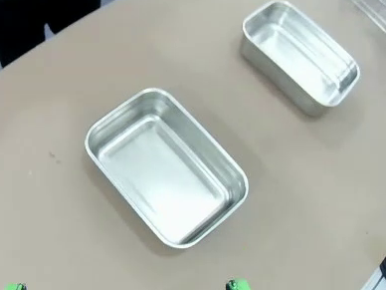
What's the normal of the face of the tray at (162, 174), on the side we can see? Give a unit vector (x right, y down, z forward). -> [0.17, -0.38, -0.91]
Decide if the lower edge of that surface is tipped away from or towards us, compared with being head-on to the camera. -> towards
